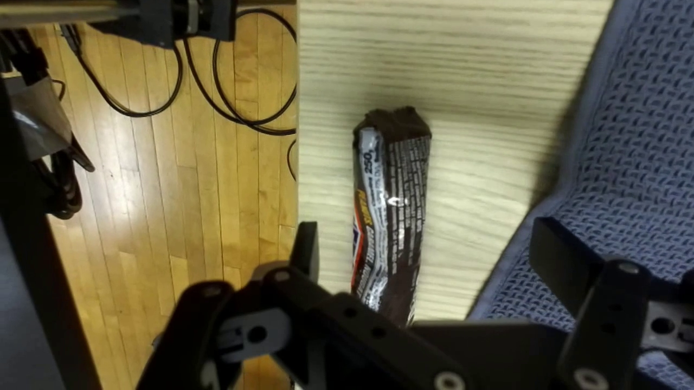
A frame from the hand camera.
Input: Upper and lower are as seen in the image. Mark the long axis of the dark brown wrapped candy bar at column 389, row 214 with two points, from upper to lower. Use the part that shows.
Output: column 394, row 106 and column 384, row 325
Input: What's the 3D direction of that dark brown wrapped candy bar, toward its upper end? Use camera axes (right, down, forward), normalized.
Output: x=-0.01, y=-0.90, z=-0.44
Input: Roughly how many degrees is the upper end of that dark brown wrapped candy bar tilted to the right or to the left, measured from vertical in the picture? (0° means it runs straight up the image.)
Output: 3° right
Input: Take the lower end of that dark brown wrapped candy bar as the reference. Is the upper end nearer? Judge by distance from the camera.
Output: yes
